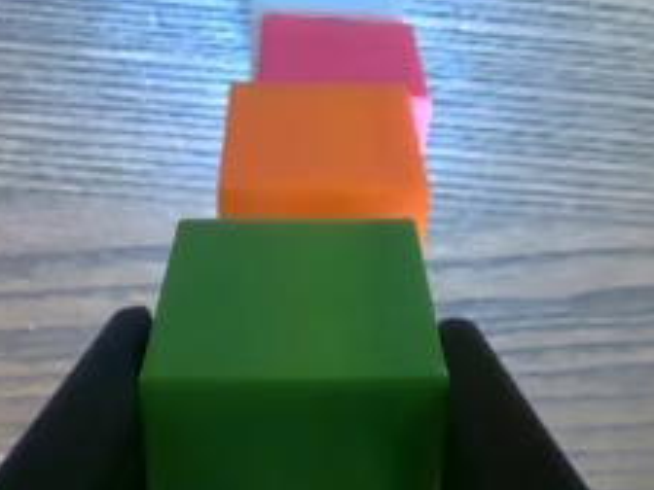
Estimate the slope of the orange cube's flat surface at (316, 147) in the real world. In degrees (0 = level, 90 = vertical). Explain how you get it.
Normal (right, down, forward): x=-0.01, y=-0.73, z=-0.69
Up: x=0.04, y=0.60, z=-0.80
Result: 83 deg
